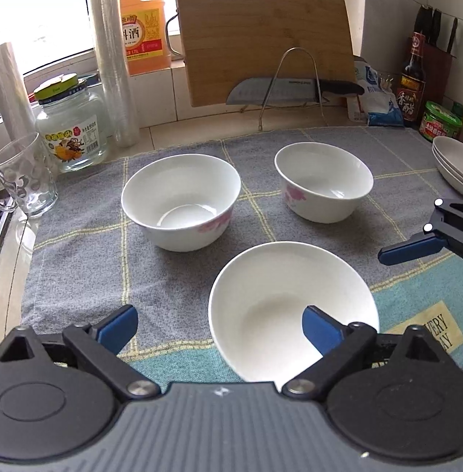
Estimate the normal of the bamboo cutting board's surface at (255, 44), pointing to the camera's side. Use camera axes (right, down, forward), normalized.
x=0.36, y=0.42, z=-0.83

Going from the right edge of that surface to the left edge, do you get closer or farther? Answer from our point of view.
Closer

